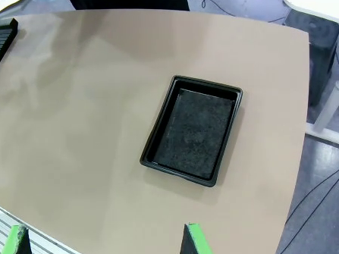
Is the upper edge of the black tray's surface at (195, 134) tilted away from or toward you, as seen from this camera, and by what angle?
23 deg away
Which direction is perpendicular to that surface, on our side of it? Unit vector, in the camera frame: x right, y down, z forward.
[-0.19, -0.41, -0.89]
